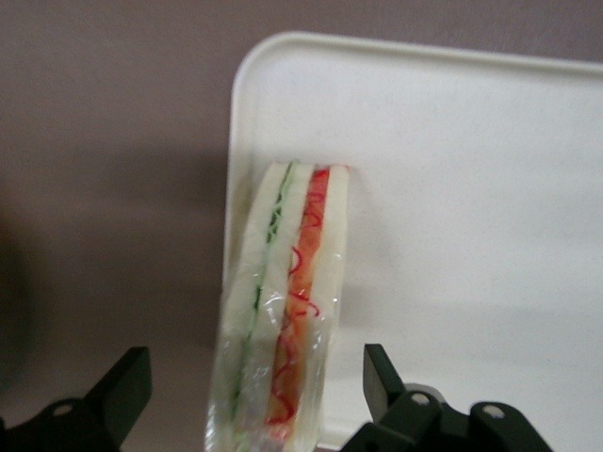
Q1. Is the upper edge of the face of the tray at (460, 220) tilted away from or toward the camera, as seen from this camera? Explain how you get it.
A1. Normal (right, down, forward): [-0.11, 0.28, -0.95]
Result: Toward the camera

